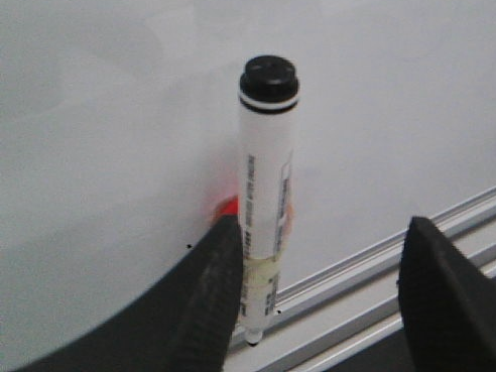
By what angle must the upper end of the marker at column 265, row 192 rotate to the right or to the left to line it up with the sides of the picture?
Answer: Turn it left by 2 degrees.
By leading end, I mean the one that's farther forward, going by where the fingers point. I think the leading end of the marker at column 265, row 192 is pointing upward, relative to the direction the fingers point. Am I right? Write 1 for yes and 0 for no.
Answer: 0
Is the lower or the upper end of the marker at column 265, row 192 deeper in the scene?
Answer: Lower.
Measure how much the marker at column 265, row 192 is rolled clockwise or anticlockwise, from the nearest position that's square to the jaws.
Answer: Clockwise by 3 degrees.
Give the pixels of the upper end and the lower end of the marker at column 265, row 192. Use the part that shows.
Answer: column 270, row 55 and column 260, row 345
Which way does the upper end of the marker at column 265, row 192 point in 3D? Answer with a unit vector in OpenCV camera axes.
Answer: (-0.01, -0.68, -0.73)
